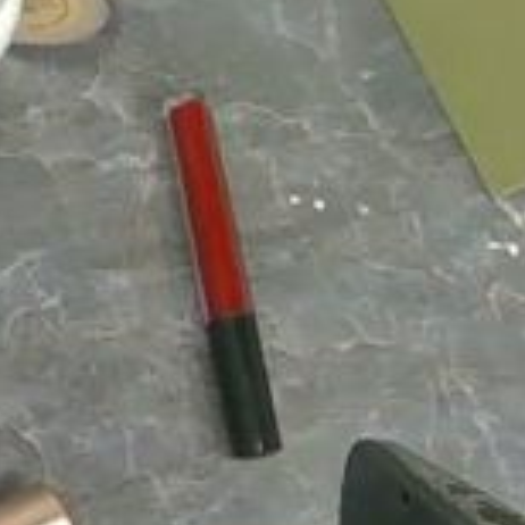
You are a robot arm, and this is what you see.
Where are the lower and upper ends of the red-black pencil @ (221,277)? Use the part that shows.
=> (259,457) and (184,98)
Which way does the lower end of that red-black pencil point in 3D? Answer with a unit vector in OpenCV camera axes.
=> (0.20, 0.96, -0.20)
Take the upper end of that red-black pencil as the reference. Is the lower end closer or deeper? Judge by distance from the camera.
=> closer
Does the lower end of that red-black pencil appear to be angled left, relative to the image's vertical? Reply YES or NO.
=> NO
